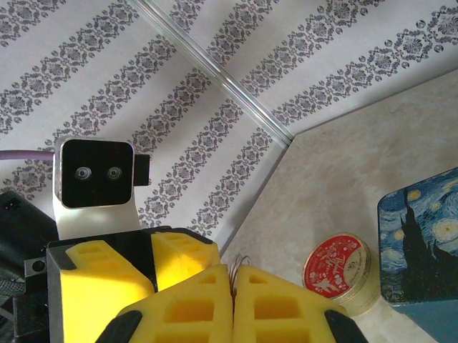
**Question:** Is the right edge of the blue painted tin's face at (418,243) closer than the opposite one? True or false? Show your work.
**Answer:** Normal (right, down, forward): (-0.74, -0.62, -0.24)
Result: True.

